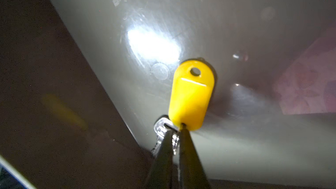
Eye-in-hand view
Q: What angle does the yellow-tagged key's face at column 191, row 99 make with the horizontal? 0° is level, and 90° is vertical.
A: 1°
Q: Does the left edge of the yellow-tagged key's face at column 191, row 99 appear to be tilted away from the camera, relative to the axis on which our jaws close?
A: yep
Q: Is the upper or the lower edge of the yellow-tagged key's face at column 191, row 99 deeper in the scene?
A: lower
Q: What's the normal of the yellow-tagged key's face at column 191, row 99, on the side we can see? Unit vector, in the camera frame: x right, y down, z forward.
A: x=-0.31, y=0.62, z=-0.72
